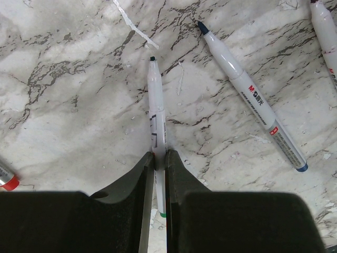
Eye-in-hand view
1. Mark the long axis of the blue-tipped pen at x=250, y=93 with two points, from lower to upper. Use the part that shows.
x=304, y=171 and x=198, y=21
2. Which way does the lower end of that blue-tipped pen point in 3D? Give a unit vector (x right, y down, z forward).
(0.66, 0.65, 0.38)
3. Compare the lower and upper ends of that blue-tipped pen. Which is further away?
lower
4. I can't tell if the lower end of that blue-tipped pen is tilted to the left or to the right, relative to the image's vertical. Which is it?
right
